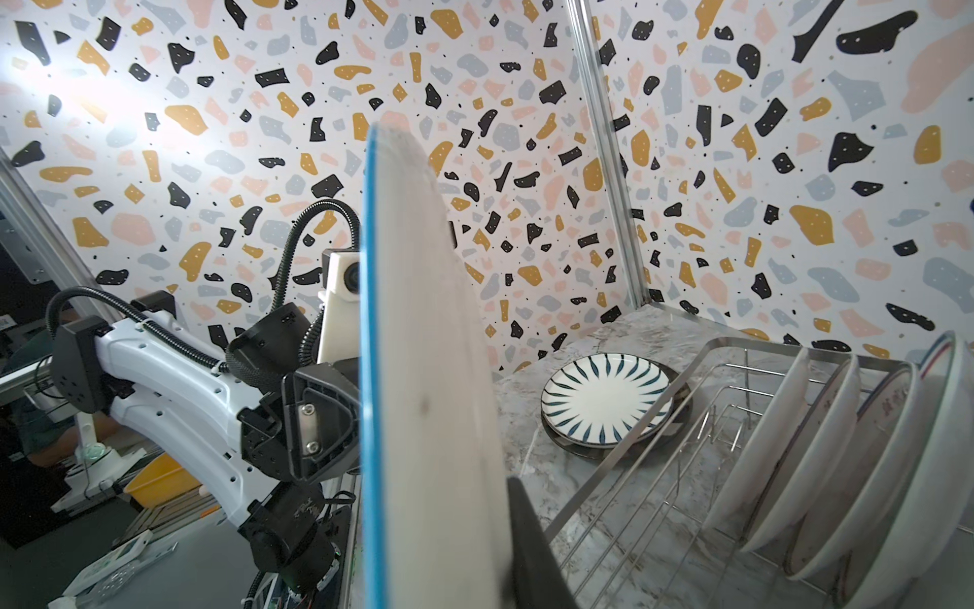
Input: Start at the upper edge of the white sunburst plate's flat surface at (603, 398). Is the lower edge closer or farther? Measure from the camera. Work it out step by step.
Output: Normal (right, down, forward): x=-0.31, y=-0.88, z=-0.35
Result: Closer.
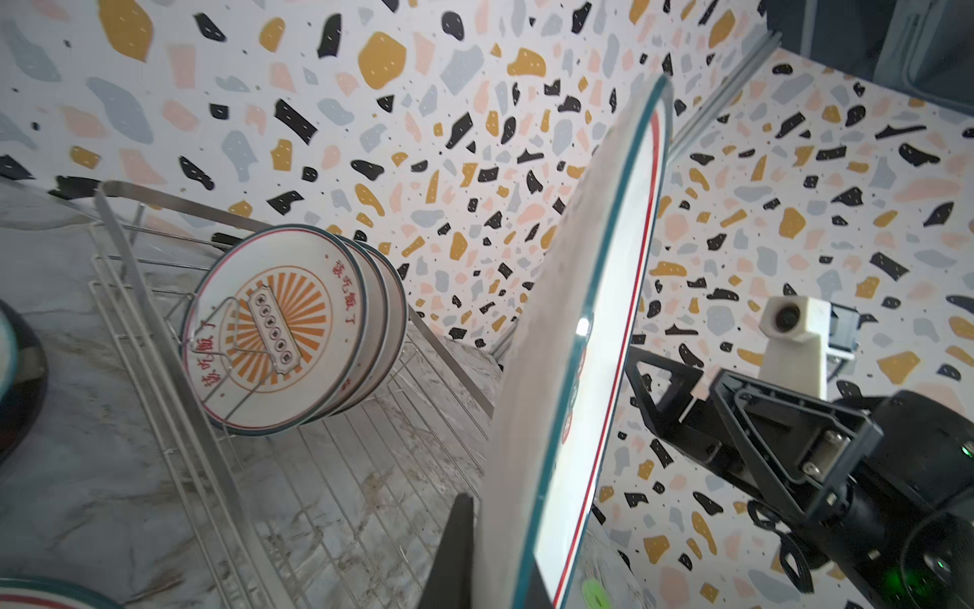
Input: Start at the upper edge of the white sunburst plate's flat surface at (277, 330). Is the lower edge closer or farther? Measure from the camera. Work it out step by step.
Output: Normal (right, down, forward): x=-0.12, y=-0.30, z=-0.94
Result: Closer.
